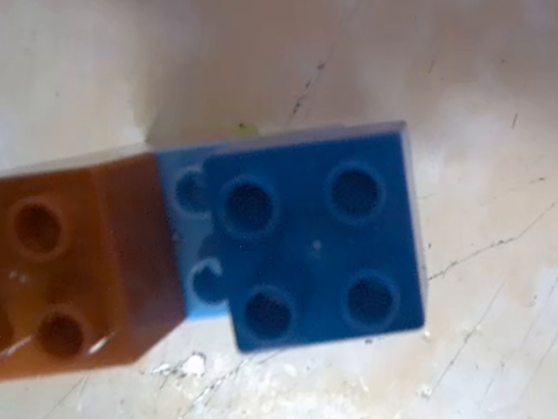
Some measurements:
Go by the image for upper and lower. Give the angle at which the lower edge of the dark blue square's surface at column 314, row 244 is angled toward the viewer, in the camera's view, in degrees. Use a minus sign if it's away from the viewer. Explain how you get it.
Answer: Normal (right, down, forward): (-0.24, 0.21, -0.95)
Result: -15
